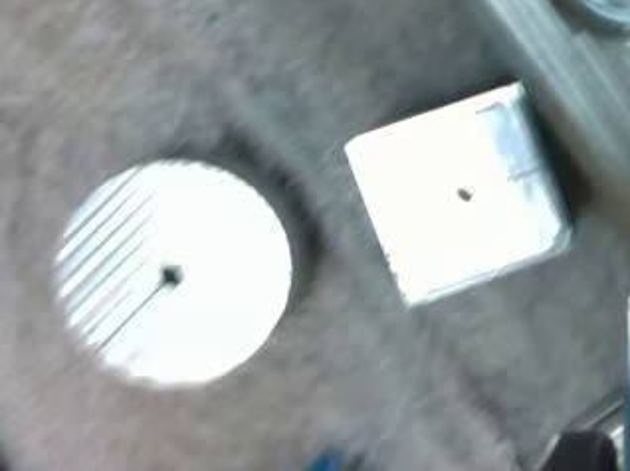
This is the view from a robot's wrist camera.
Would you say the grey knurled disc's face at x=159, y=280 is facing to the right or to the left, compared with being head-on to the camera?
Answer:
to the left
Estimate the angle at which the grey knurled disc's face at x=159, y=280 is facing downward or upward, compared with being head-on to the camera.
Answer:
downward by 11 deg
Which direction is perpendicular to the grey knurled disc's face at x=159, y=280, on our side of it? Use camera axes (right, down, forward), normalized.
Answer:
x=-0.19, y=0.16, z=-0.97
